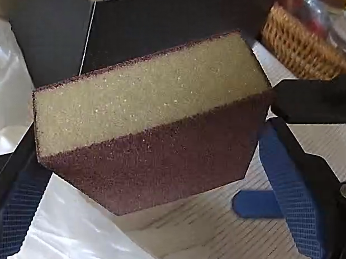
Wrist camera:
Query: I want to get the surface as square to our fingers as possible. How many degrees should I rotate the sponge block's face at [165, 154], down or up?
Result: turn it up by 31°
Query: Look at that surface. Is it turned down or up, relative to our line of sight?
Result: down
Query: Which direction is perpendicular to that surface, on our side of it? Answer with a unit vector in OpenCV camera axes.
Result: x=0.26, y=0.86, z=-0.44
